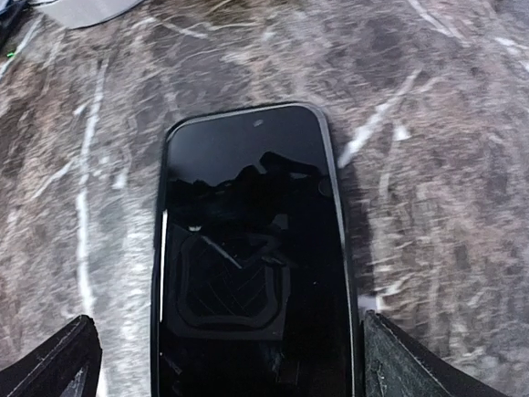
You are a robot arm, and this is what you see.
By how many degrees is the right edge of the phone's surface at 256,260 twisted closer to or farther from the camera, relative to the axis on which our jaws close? Closer to the camera by 13°
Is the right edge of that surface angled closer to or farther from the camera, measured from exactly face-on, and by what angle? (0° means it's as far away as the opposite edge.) Closer to the camera by 9°
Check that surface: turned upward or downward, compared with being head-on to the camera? Upward
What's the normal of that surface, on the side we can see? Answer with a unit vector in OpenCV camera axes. (-0.13, -0.35, -0.93)
